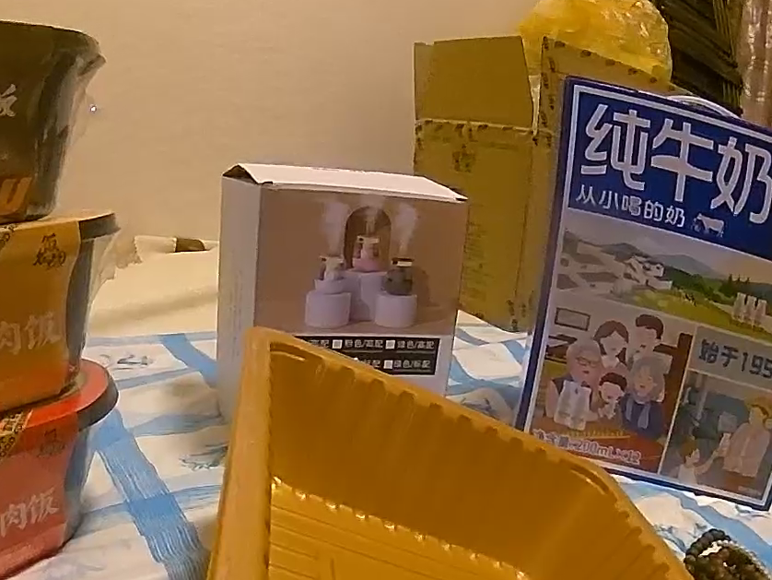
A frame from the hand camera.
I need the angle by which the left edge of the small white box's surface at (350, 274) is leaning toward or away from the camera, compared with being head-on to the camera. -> 18° toward the camera
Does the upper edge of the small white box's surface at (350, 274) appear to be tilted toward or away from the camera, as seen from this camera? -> toward the camera
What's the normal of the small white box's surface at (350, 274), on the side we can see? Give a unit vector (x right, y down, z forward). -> (0.36, 0.20, -0.91)
